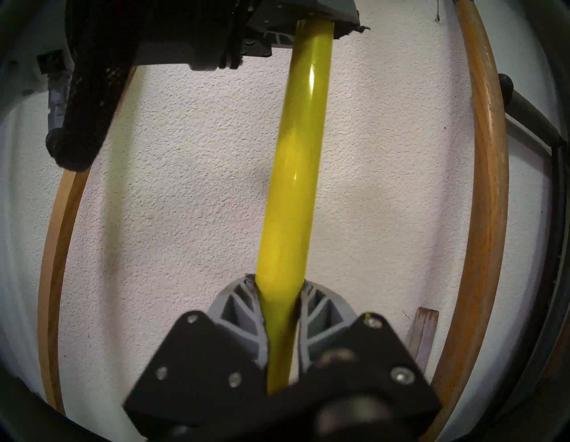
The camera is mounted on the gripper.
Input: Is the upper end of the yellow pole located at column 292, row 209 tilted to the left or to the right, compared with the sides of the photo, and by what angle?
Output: right by 6 degrees
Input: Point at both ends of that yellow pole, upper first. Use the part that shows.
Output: column 312, row 18 and column 270, row 393
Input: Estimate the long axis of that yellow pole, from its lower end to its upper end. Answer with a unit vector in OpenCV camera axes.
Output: x=0.11, y=-0.99, z=0.02
